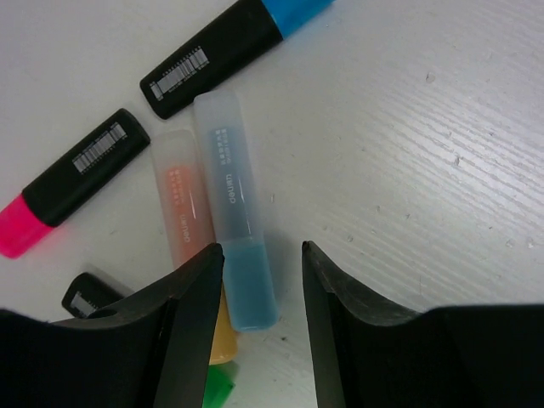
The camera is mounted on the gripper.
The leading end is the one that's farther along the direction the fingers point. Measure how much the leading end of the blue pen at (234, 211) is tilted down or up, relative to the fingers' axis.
up by 33 degrees
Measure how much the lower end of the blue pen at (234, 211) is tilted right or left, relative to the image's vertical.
right by 10 degrees
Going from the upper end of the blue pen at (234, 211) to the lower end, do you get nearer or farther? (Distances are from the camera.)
nearer
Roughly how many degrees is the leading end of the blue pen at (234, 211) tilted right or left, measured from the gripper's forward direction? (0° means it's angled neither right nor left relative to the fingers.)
left by 12 degrees
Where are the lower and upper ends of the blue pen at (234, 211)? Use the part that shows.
(256, 331) and (213, 92)
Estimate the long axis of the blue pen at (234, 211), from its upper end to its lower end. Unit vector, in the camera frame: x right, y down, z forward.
[0.19, 0.97, -0.14]
